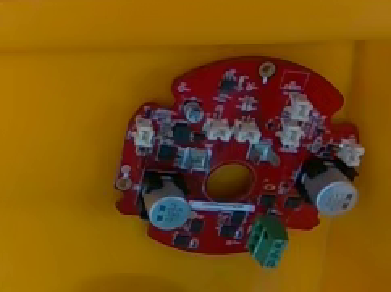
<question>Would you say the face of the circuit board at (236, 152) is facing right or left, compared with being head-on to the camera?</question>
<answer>Right</answer>
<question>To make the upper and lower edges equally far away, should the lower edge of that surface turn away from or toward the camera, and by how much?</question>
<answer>Turn it 33° toward the camera</answer>
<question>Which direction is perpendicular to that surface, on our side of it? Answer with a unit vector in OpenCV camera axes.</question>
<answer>(0.25, 0.51, -0.82)</answer>
